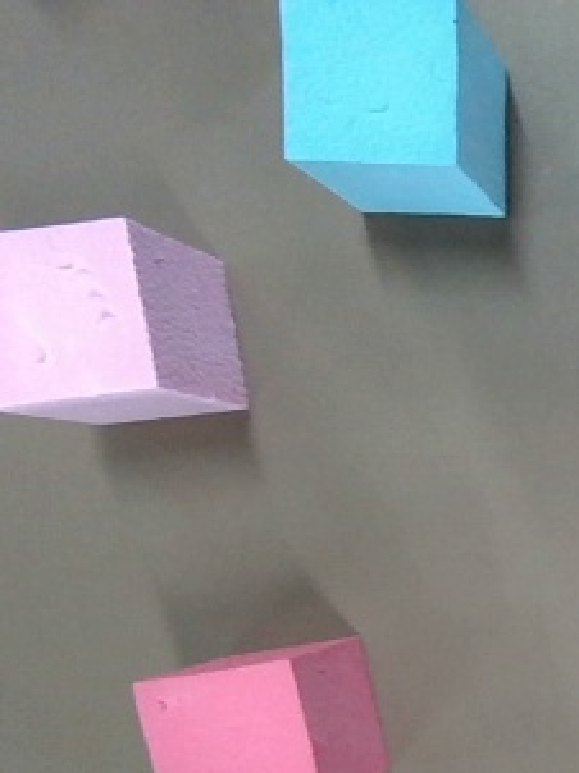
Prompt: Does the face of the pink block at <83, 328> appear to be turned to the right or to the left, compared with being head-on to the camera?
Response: left

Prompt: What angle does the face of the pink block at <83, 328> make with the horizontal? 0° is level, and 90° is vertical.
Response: 0°

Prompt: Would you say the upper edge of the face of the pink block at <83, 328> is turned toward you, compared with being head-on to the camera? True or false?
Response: false

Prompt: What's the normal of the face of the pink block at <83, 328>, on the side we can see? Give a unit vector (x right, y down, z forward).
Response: (-0.46, -0.09, -0.88)

